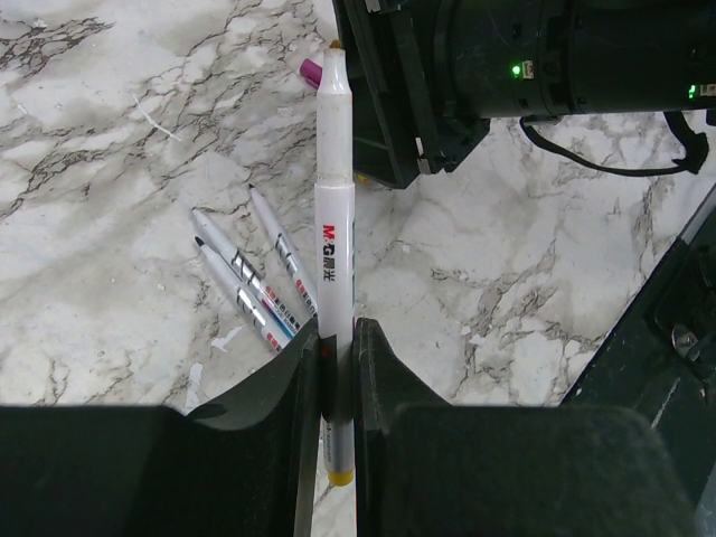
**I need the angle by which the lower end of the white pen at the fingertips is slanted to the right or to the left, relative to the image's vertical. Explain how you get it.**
Ends: lower <338, 485>; upper <333, 41>
Result: 1° right.

